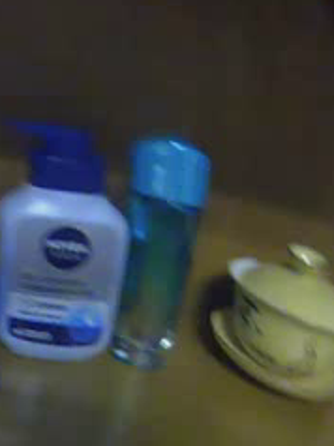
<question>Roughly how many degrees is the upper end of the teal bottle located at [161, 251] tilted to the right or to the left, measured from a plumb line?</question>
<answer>To the left by 2 degrees</answer>
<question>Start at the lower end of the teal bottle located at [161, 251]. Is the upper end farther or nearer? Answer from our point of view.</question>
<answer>Nearer</answer>
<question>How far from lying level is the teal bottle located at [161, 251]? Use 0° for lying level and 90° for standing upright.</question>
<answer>87 degrees</answer>
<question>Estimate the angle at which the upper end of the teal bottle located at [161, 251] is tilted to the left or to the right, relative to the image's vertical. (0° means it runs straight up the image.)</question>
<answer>To the right by 8 degrees</answer>
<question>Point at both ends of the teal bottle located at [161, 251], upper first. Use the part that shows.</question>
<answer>[170, 136] and [137, 367]</answer>
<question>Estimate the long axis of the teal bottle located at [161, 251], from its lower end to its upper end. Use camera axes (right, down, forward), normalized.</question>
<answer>[0.18, -0.93, -0.33]</answer>
